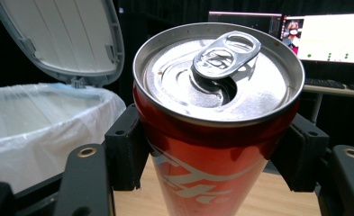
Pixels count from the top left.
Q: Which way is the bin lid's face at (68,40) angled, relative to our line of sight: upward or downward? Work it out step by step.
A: Normal (right, down, forward): (-0.26, 0.59, -0.77)
Result: Downward.
